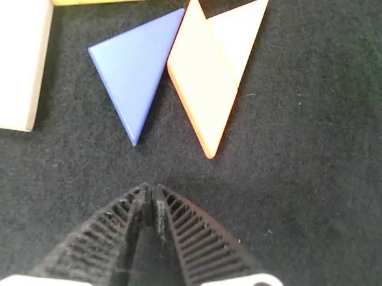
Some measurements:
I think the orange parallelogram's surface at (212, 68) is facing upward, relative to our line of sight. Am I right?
Yes.
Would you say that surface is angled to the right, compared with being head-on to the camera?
Yes.
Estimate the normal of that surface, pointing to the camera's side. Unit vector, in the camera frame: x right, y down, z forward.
[0.24, -0.08, -0.97]
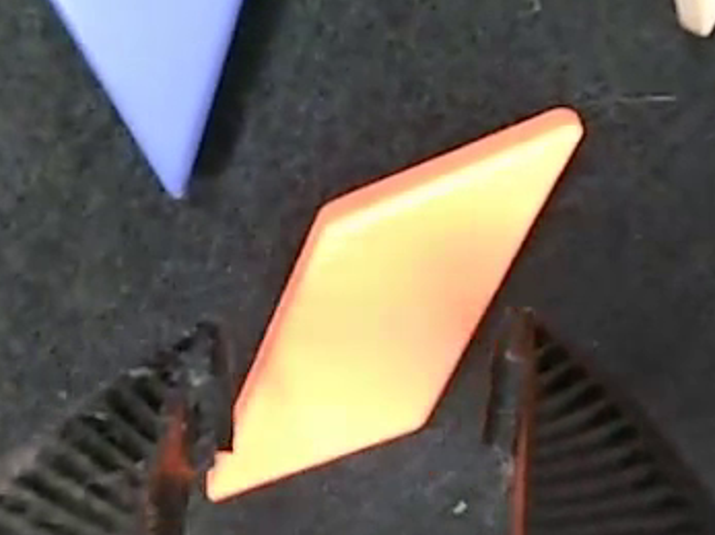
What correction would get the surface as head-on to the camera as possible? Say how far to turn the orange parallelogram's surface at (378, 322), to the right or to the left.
Turn it to the left by 8 deg.
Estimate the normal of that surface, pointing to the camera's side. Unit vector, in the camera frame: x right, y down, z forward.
[0.10, 0.49, -0.87]
